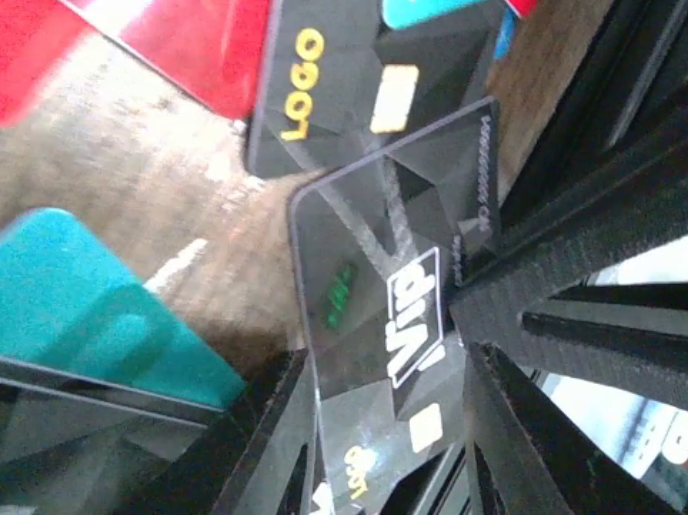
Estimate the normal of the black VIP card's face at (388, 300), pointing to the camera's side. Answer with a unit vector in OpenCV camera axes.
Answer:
[0.68, 0.39, -0.61]
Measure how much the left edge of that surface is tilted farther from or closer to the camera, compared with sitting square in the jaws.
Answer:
47° closer.
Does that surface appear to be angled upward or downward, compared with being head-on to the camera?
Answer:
Down.
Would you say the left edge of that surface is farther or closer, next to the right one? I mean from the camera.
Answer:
Closer.
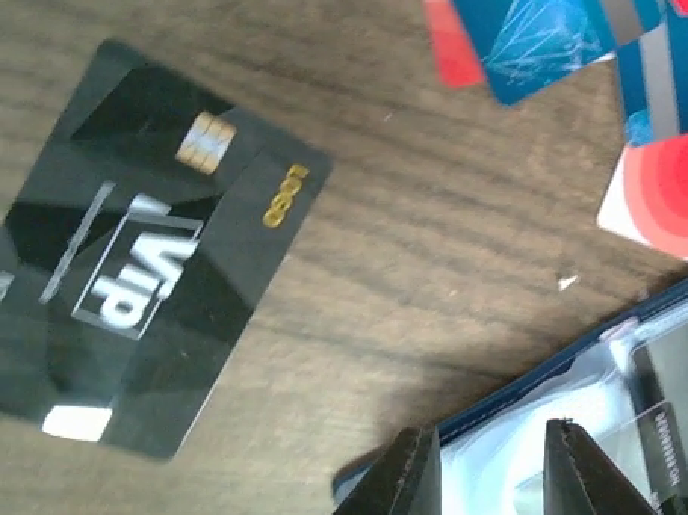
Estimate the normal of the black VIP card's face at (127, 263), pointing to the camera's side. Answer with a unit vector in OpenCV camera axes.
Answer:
[0.09, 0.22, -0.97]
